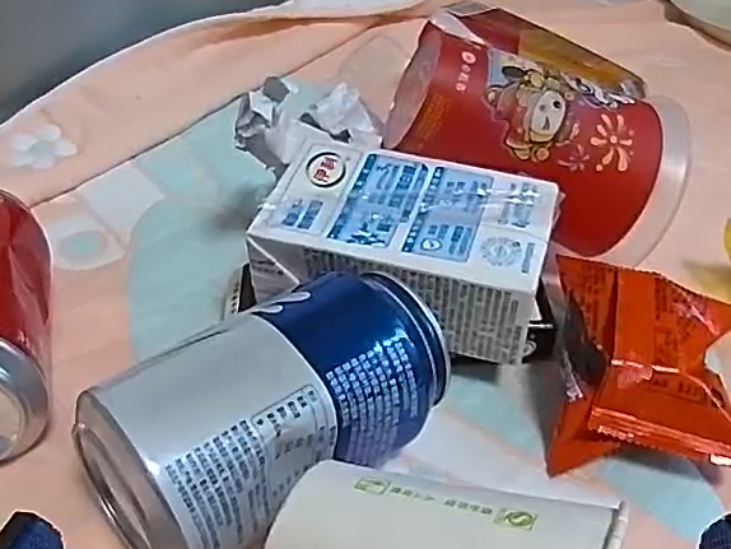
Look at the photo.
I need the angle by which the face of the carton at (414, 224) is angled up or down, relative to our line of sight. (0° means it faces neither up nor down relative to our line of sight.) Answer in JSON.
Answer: {"direction": "up", "degrees": 50}
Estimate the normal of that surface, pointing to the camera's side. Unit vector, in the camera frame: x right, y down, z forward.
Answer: [-0.03, -0.72, -0.69]
